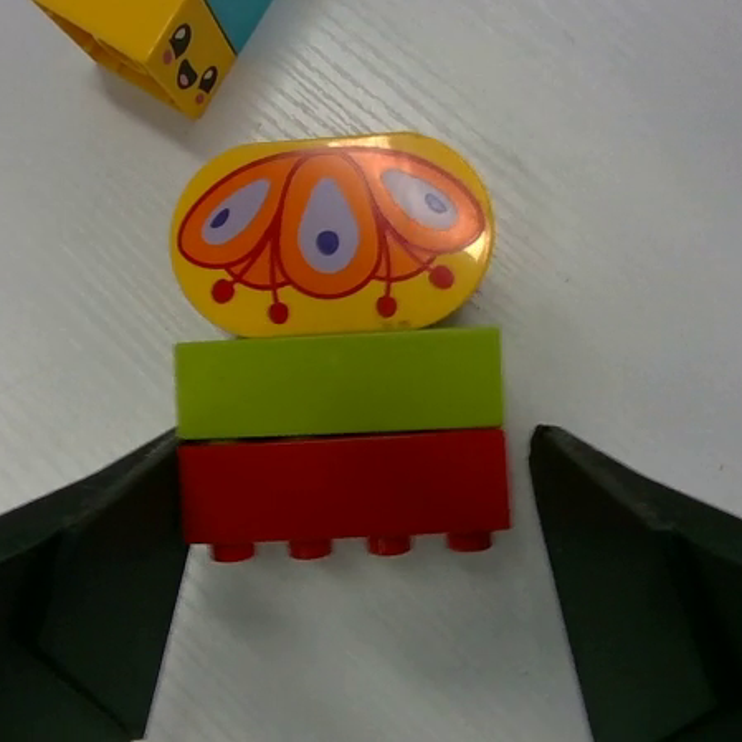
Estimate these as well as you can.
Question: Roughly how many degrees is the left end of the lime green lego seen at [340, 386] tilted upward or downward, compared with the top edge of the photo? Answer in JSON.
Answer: {"direction": "down", "degrees": 2}

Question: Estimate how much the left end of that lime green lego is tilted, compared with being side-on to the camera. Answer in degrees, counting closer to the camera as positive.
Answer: -7

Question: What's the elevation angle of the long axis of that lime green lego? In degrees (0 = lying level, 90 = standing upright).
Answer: 0°

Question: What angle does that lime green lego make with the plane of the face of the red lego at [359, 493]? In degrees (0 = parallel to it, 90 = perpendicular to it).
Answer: 0°

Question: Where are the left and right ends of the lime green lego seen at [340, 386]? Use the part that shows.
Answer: [176, 391] and [502, 380]

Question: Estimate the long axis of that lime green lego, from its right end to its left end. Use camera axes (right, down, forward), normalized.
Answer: [-1.00, 0.04, 0.06]

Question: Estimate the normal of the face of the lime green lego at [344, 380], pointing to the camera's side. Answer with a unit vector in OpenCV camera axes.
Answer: [-0.06, 0.00, -1.00]

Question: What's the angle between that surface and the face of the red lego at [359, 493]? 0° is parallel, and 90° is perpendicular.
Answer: 2°

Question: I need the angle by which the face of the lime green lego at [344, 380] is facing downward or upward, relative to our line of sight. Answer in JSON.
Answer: {"direction": "down", "degrees": 1}

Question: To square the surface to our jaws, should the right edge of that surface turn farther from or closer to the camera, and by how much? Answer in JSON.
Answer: {"turn": "farther", "degrees": 3}

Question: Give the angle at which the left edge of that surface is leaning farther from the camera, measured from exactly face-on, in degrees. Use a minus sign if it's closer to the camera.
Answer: 6

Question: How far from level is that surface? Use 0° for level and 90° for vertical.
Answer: 1°

